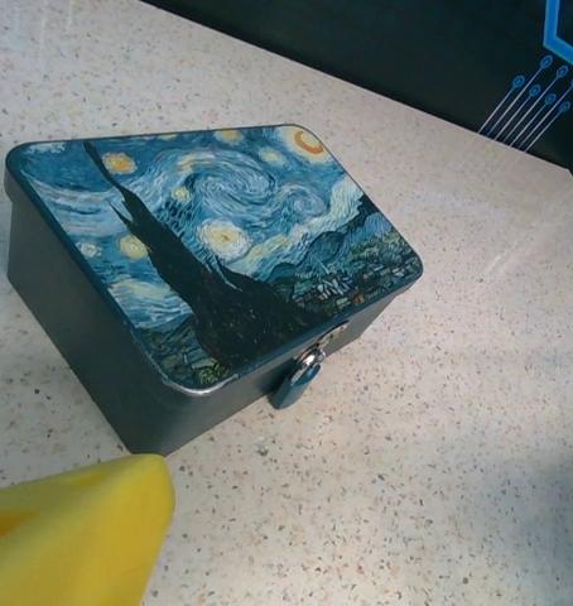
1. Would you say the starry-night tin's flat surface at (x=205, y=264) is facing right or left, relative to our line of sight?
right
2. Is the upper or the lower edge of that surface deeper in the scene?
the upper edge
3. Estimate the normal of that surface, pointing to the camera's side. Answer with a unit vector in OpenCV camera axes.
[0.39, -0.56, -0.73]
